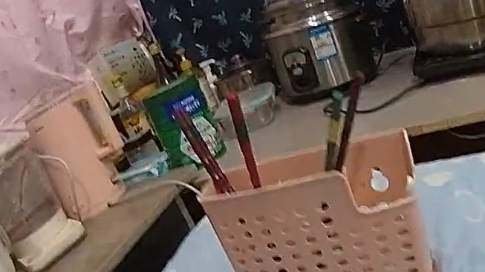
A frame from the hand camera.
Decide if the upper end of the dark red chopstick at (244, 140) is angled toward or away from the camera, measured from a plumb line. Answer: toward the camera
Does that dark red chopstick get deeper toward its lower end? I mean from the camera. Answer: yep
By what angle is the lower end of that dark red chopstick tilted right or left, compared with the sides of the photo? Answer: right by 16°
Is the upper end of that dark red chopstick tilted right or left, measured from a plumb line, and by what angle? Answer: right by 6°
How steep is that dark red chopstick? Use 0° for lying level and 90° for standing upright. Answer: 66°
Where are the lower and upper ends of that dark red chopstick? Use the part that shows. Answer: (258, 188) and (230, 91)
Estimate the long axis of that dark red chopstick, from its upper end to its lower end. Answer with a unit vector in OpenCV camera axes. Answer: x=0.22, y=0.75, z=0.63
